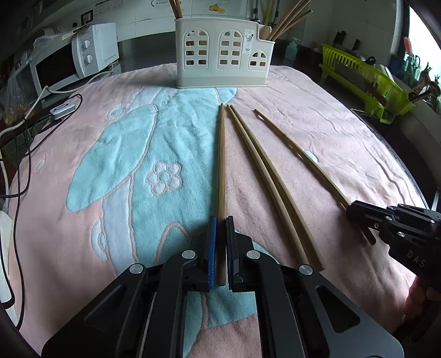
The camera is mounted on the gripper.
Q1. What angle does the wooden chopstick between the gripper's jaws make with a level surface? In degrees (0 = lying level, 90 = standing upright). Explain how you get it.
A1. Ends: lower [221, 285]; upper [221, 103]
Axis, upper to lower (right, down, forward): [-0.01, 0.77, -0.63]
Up: [0.06, -0.61, -0.79]
Result: 1°

